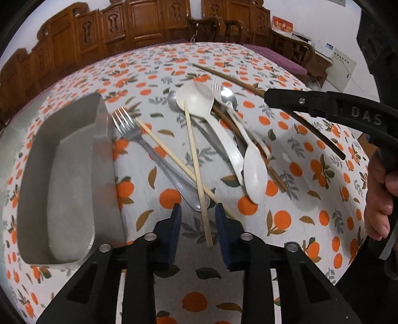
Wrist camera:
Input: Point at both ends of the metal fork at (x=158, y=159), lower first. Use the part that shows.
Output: (x=204, y=206) and (x=114, y=111)
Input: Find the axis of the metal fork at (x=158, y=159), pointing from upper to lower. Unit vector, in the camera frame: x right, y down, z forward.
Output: [0.70, 0.61, -0.37]
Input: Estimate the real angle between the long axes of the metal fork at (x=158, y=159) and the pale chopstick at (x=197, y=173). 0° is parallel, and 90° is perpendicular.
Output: 35°
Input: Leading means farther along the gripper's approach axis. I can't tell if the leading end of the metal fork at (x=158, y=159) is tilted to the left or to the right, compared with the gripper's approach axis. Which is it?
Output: to the left
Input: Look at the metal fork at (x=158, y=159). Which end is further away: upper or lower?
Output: the upper end
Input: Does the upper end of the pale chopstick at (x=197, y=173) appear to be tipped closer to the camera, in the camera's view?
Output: no
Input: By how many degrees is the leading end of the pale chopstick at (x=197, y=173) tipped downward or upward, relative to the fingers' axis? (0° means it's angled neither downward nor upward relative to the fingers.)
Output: 46° upward
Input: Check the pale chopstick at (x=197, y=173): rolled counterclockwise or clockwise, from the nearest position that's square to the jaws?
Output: counterclockwise
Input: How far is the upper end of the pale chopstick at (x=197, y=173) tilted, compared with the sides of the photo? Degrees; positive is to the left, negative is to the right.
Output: 10
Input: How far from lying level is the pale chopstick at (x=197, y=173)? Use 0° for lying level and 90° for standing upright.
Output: 2°
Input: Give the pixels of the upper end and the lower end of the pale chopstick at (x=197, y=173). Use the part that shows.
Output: (x=184, y=100) and (x=210, y=246)
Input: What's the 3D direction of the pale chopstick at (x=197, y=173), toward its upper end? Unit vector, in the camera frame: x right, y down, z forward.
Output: [-0.16, -0.84, 0.52]
